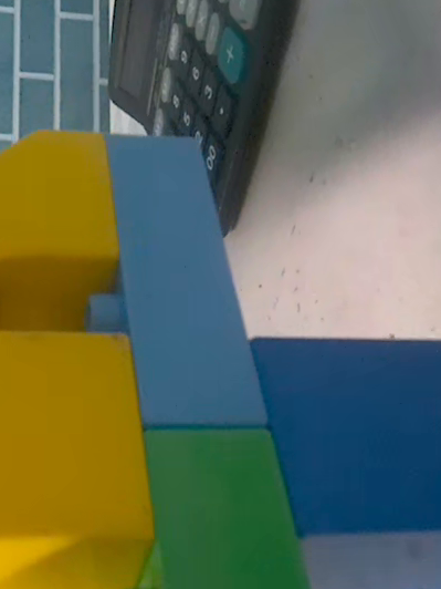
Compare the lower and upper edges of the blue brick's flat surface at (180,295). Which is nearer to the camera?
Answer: Lower
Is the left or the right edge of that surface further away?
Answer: Right
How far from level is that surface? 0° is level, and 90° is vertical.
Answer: 86 degrees
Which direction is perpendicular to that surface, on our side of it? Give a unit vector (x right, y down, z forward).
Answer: x=0.22, y=-0.63, z=-0.75
